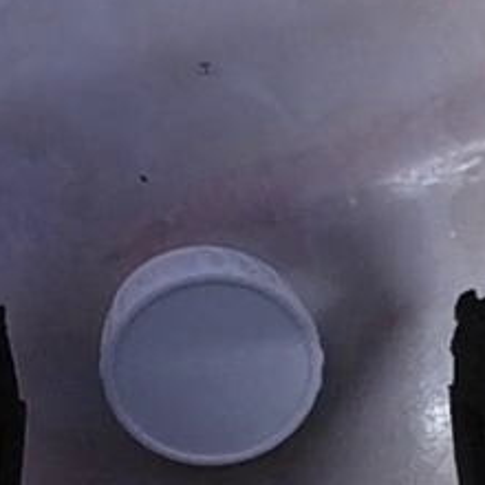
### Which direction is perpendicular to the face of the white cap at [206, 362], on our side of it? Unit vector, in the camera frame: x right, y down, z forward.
(0.11, 0.21, -0.97)

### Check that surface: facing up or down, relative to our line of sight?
down

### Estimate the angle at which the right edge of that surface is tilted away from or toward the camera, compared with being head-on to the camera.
away by 4 degrees

